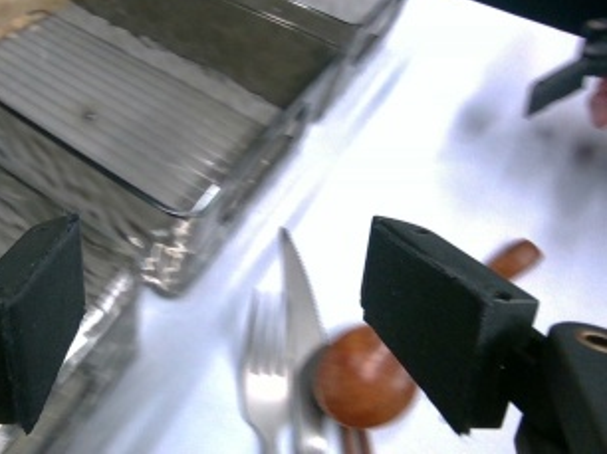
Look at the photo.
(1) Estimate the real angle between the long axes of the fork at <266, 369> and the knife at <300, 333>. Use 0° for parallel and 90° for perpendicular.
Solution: 2 deg
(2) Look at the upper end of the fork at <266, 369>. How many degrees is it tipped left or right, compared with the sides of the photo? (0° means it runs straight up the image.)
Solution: 0 deg
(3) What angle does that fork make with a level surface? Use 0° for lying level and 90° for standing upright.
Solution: 2 deg
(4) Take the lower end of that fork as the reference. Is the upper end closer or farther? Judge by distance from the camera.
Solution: Farther
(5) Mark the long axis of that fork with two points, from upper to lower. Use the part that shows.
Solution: <266, 294> and <265, 452>
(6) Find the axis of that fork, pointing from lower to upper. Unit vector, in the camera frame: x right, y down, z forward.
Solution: (-0.05, -0.80, 0.59)
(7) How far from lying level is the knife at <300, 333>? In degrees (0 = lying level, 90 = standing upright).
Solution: 2 deg
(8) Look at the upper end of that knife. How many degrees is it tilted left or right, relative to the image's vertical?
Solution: 4 deg left
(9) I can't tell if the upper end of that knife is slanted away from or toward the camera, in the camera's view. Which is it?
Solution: Away from the camera
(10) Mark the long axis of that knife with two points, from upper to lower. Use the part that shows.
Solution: <292, 228> and <309, 453>
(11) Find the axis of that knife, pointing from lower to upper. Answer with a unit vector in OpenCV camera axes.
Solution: (-0.07, -0.81, 0.58)
